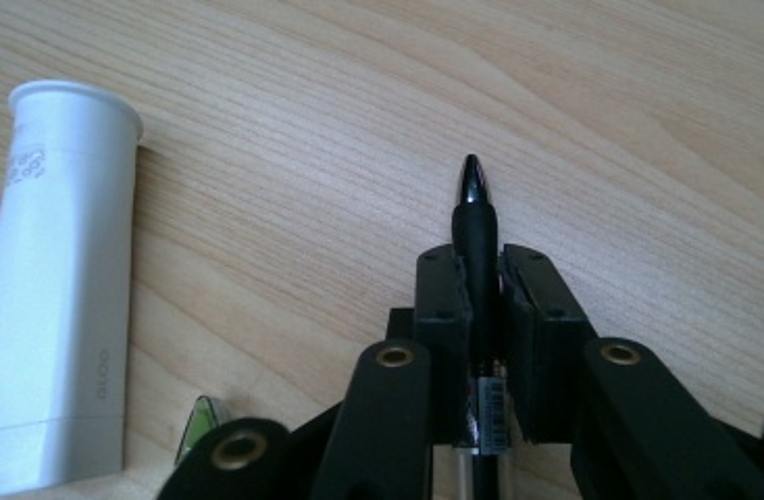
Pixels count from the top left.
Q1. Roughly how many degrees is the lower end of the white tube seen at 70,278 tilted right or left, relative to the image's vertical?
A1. left by 2°

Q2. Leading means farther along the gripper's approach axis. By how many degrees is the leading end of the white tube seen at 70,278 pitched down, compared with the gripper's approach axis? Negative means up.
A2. -55

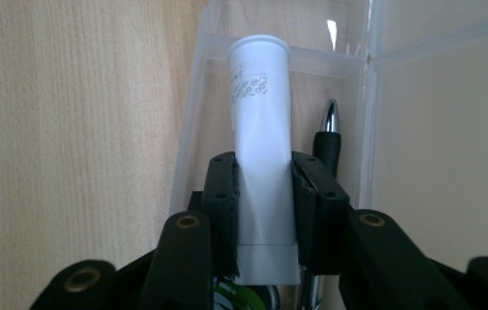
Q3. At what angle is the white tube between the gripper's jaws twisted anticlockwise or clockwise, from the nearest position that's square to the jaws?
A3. anticlockwise by 1°

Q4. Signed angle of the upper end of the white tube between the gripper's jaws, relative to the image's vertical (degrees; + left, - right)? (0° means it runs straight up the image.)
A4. 2

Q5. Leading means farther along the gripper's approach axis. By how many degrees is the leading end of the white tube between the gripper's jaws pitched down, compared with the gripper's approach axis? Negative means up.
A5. -60

